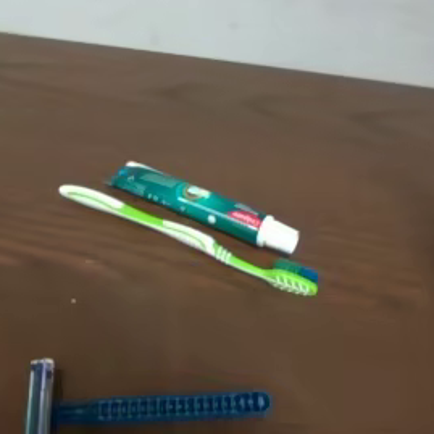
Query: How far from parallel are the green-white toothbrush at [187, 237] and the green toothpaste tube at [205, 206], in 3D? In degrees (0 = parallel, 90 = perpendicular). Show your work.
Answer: Ends: right [316, 292]; left [62, 183]
Axis, left to right (right, down, forward): [0.90, 0.36, -0.22]
Other ends: right [296, 244]; left [115, 168]
Other axis, left to right: [0.87, 0.36, -0.34]
Result: 7°
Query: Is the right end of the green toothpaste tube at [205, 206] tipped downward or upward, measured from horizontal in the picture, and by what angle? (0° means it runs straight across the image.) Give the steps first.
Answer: Ends: right [296, 244]; left [115, 168]
Result: 23° down
